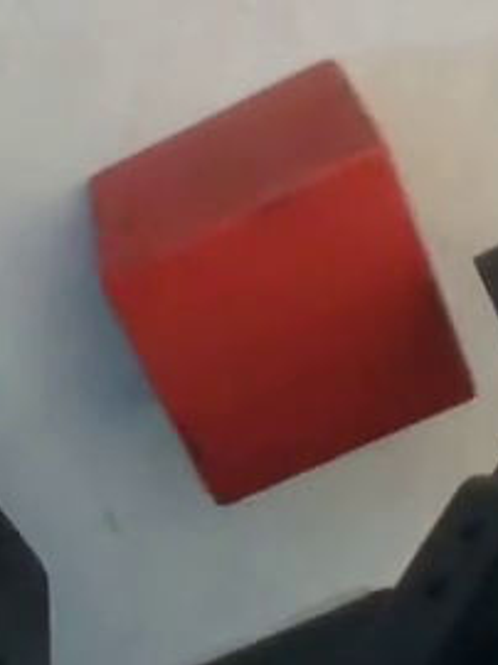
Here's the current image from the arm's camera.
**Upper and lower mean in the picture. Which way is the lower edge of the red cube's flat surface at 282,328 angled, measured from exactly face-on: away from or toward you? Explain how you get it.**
Normal (right, down, forward): [0.10, 0.47, -0.88]
Result: Away.

